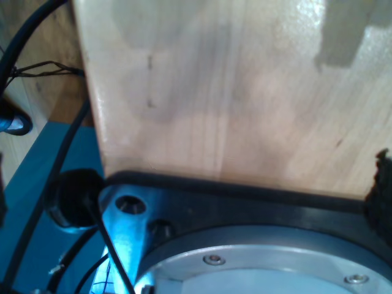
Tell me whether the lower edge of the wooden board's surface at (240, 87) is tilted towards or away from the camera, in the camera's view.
away from the camera
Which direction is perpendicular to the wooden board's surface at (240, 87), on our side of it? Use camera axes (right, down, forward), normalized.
(-0.11, 0.68, -0.72)
